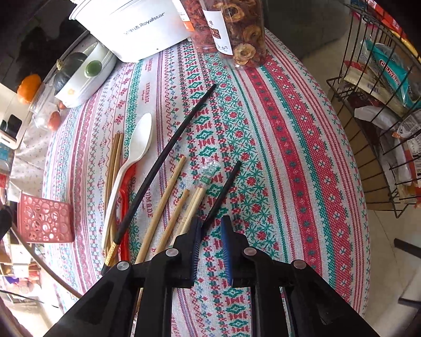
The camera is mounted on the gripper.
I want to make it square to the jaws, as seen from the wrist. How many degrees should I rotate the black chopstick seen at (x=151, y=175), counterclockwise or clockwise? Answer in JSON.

{"turn": "CCW", "degrees": 32}

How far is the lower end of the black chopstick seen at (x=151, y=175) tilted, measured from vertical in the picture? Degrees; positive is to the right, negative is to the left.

-31

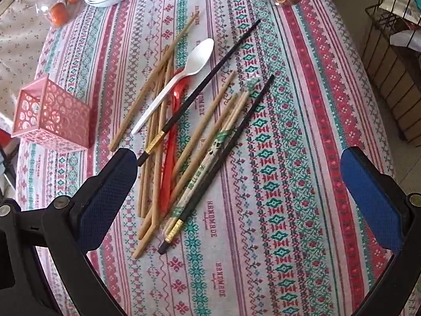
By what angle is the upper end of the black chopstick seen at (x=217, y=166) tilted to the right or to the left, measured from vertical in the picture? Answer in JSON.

{"direction": "right", "degrees": 33}

